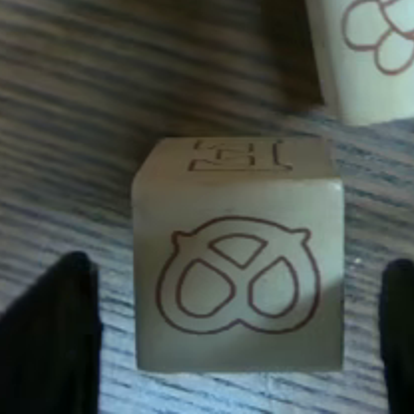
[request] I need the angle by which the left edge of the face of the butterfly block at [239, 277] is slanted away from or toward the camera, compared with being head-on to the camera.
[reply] away from the camera by 3°
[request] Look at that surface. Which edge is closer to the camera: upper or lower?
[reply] the upper edge
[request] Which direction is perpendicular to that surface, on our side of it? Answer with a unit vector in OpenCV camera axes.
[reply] x=-0.10, y=0.20, z=-0.97
